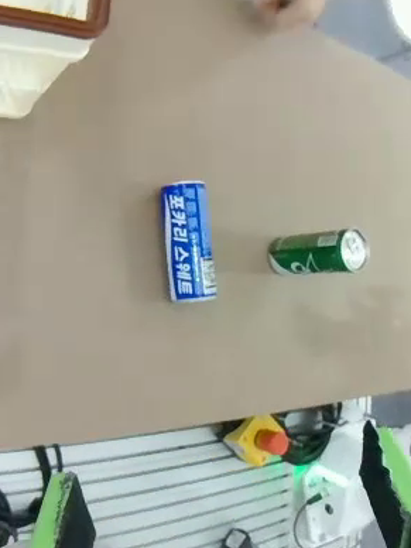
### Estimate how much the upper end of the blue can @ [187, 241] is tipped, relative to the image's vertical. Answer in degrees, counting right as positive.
-7

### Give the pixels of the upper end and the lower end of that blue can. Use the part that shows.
[180, 181] and [195, 301]

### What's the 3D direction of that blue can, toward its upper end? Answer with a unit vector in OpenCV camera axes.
[-0.12, -0.99, -0.02]

